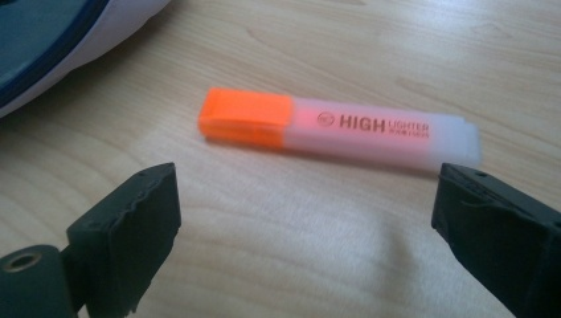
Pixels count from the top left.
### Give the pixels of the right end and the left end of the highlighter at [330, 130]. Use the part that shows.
[480, 151] and [199, 112]

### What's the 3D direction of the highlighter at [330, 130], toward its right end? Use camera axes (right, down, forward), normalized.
x=0.98, y=0.15, z=-0.15

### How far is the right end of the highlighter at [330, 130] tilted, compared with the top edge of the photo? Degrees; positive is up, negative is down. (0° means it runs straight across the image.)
-8

